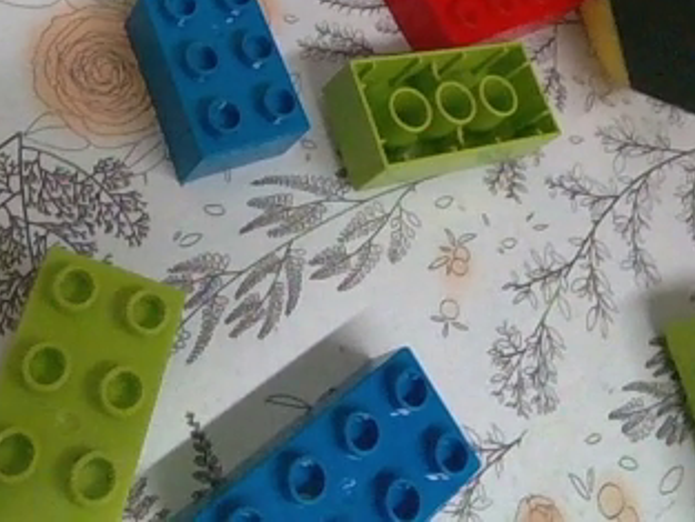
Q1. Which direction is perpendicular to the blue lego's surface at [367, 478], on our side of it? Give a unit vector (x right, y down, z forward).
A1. [0.44, -0.26, -0.86]

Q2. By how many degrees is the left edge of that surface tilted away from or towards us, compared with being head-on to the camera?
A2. 27° towards

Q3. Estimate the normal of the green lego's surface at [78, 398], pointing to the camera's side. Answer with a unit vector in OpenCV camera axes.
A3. [0.43, -0.25, -0.87]

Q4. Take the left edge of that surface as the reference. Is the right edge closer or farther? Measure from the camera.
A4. farther

